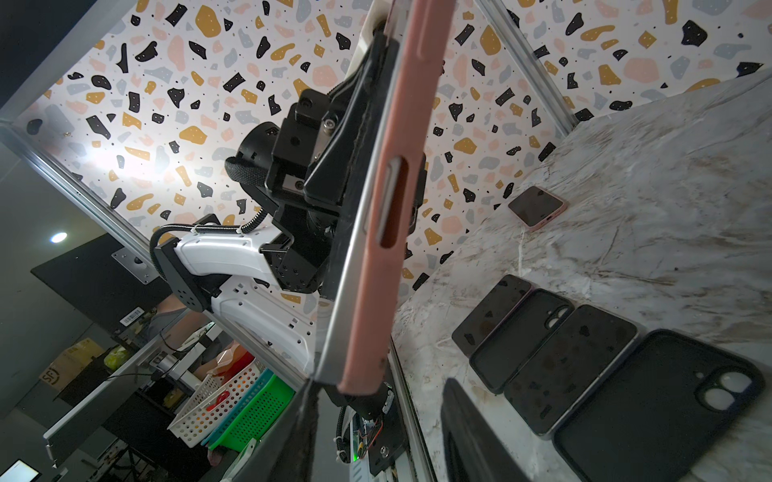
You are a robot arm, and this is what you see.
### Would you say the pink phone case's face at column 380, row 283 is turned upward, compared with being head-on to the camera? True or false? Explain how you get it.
Normal (right, down, forward): [0.32, 0.10, -0.94]
Result: false

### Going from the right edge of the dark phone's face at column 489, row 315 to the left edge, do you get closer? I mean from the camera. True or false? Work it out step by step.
Normal (right, down, forward): [-0.69, -0.69, -0.22]
Result: false

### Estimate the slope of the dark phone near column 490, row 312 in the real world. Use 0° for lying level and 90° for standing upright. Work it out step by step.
Ends: upper column 523, row 277; lower column 457, row 346
Axis, lower to upper (right, down, forward): [0.71, -0.71, -0.01]
Up: [-0.67, -0.71, -0.21]
Result: 1°

